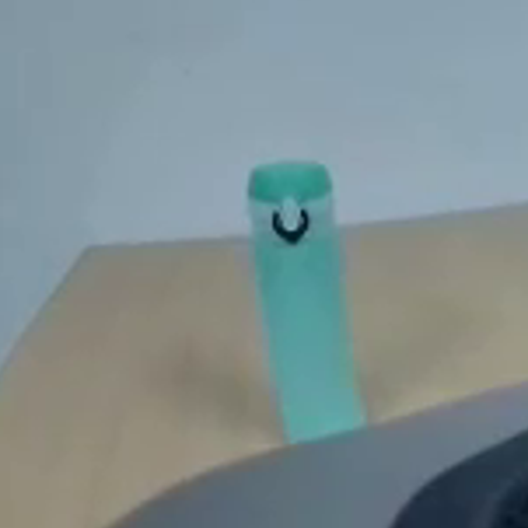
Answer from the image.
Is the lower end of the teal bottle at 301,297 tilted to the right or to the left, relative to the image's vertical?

right

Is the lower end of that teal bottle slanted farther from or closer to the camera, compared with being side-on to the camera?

farther

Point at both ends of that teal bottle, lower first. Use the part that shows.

328,435 and 288,162

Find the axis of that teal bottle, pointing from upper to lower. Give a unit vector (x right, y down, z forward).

x=0.13, y=0.91, z=0.40

